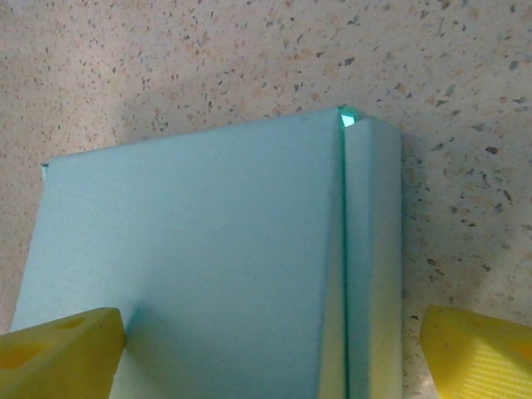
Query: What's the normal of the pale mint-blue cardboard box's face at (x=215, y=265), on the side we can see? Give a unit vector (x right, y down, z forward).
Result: [-0.47, -0.25, -0.85]
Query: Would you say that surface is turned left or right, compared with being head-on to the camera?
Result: left
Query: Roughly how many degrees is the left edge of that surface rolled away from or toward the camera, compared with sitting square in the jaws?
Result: 27 degrees away from the camera
